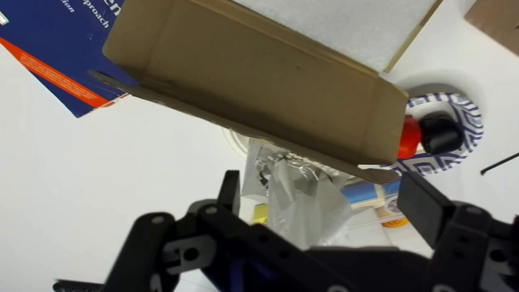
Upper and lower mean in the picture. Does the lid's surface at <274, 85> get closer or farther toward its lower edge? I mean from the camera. Closer
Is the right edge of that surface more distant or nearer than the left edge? More distant
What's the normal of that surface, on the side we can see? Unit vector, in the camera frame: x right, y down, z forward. (0.24, -0.12, -0.96)
